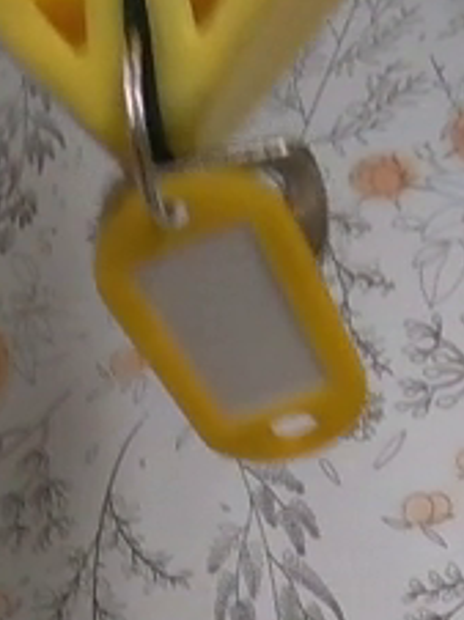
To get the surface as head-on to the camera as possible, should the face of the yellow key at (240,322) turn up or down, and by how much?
turn it up by 37 degrees
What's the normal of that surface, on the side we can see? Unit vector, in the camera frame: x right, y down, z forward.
x=-0.03, y=0.59, z=-0.81
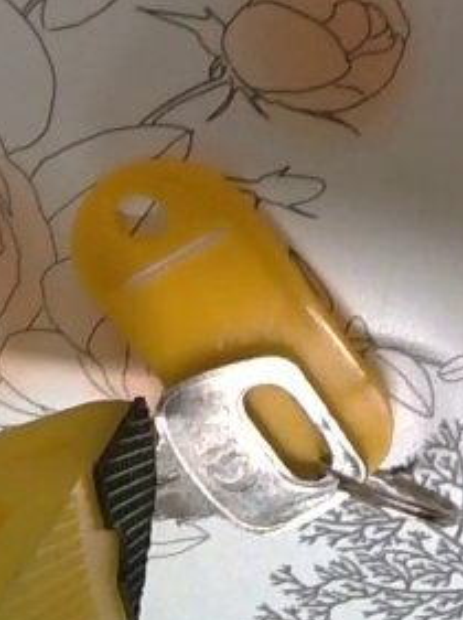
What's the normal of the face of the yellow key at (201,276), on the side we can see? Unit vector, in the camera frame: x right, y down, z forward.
x=-0.13, y=0.46, z=-0.88
